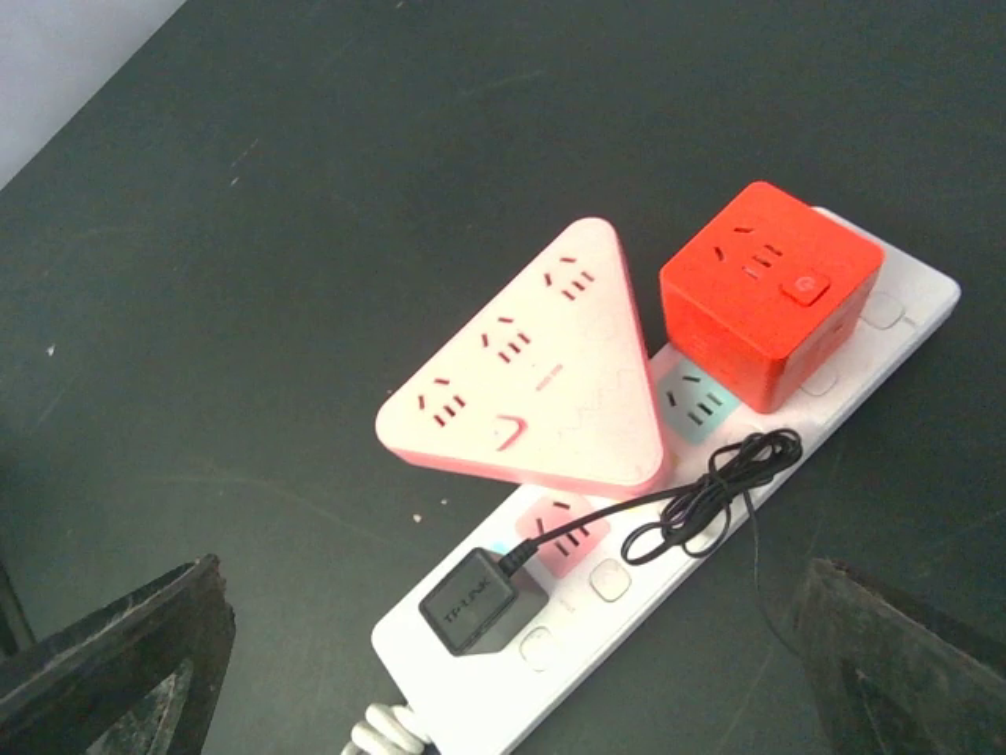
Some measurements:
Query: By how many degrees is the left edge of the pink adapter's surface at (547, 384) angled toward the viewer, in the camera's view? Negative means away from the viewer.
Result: -16
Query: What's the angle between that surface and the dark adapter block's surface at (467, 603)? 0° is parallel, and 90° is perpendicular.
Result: 6°.
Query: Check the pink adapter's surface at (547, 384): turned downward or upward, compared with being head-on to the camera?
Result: Upward.
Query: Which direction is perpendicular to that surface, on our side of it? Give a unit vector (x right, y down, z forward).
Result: (-0.31, -0.39, -0.86)
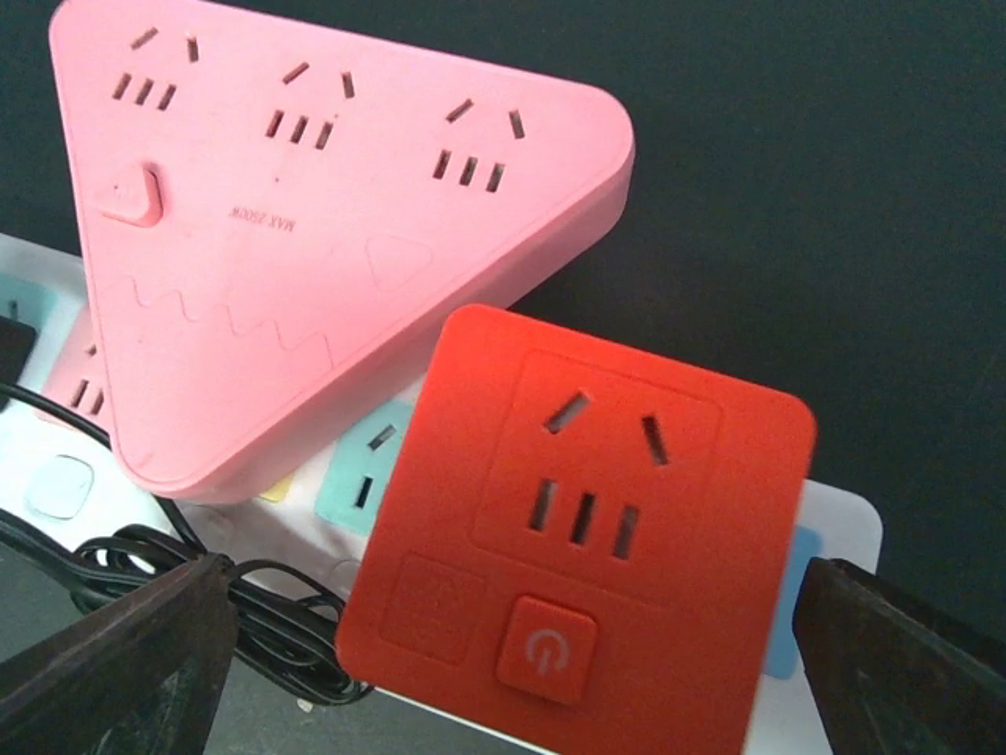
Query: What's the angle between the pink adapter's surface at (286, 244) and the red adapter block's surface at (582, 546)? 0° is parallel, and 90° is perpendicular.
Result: 1°.
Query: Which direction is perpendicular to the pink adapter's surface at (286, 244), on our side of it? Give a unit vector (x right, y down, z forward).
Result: (-0.05, -0.23, -0.97)
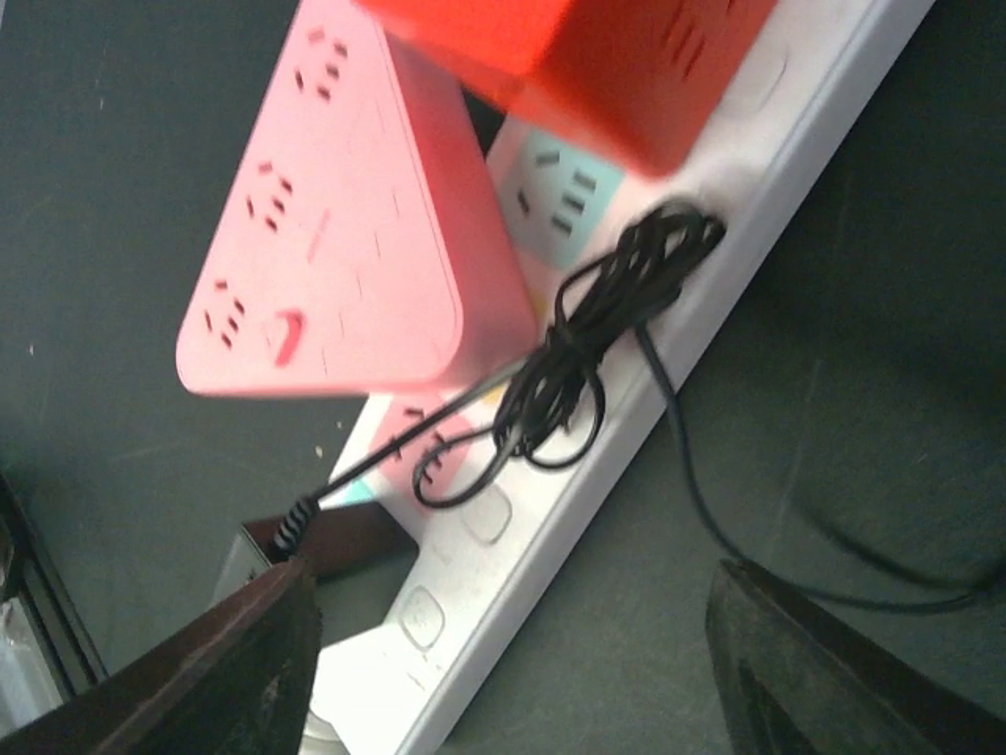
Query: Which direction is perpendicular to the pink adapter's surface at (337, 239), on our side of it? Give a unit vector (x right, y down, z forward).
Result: (-0.58, -0.07, -0.81)
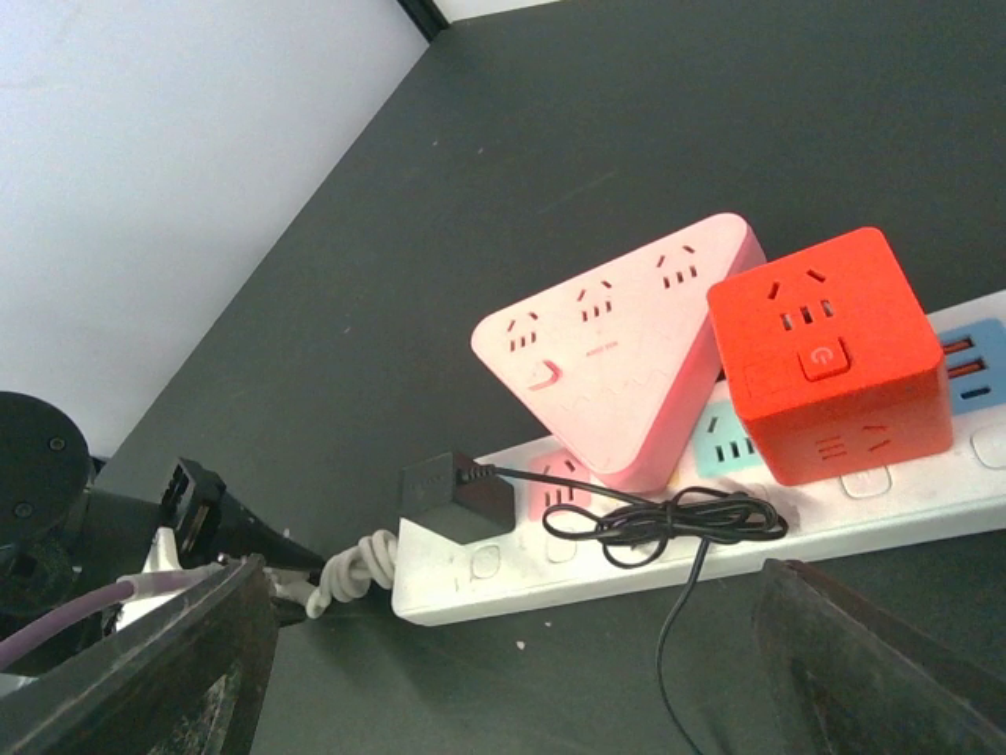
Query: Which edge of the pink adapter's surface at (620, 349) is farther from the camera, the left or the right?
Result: The left edge.
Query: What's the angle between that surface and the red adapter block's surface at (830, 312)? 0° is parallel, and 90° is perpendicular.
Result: 5°.
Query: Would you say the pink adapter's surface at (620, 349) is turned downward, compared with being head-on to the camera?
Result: No.
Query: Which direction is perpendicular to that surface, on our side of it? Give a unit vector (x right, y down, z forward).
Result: (-0.52, -0.49, -0.70)
